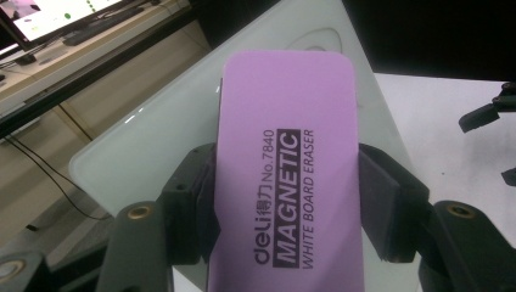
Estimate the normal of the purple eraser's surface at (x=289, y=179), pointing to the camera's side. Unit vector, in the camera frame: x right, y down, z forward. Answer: [0.03, -0.15, -0.99]
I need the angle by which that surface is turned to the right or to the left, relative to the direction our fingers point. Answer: Right by 2°
